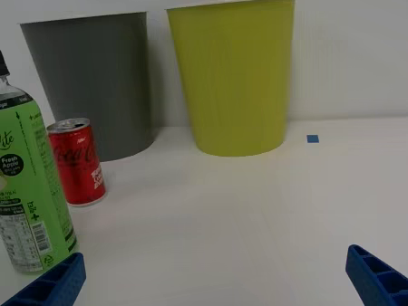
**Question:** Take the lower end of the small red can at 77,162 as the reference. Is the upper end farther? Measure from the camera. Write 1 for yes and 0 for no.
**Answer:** 0

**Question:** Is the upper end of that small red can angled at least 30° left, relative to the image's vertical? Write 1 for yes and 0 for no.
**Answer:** 0

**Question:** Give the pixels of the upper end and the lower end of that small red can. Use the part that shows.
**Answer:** 67,119 and 87,204

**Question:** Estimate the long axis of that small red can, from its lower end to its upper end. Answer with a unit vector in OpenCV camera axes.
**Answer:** x=-0.08, y=-0.92, z=-0.38

